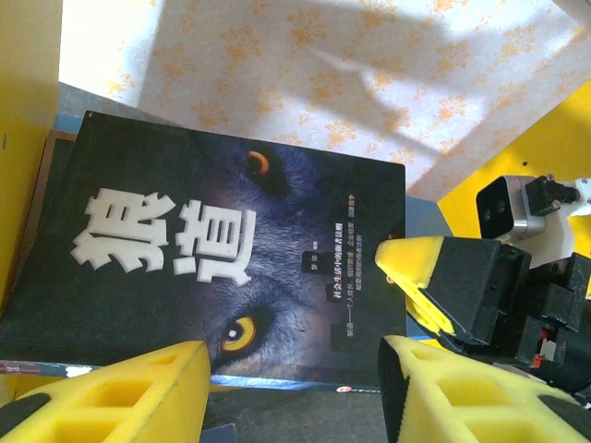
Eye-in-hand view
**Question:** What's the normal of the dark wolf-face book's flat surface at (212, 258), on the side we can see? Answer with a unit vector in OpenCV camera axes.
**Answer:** [0.23, -0.37, -0.90]

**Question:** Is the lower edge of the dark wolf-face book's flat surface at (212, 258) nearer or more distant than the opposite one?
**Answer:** Nearer

